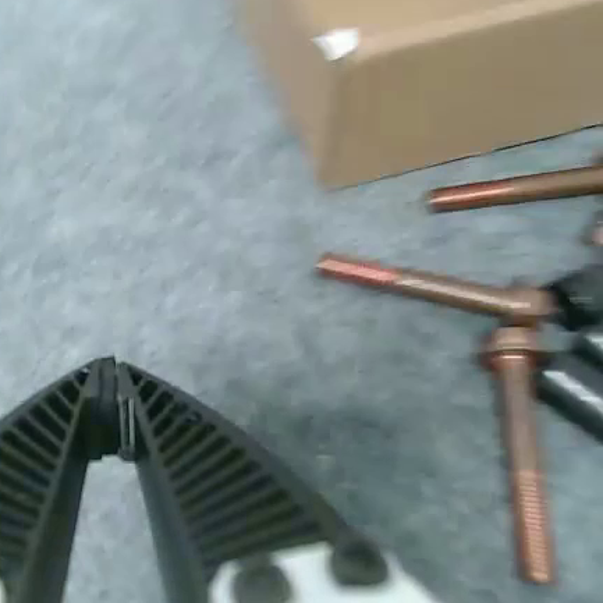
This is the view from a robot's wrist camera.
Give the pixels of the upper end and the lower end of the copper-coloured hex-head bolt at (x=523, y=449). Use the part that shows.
(x=508, y=327) and (x=537, y=583)
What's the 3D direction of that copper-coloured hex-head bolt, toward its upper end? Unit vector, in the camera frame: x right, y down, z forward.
x=0.04, y=-0.90, z=0.43
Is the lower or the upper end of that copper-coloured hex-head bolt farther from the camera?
the upper end
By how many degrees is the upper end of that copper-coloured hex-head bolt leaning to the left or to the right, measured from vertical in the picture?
to the left by 7°
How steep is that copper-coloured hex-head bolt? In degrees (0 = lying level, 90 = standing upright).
4°
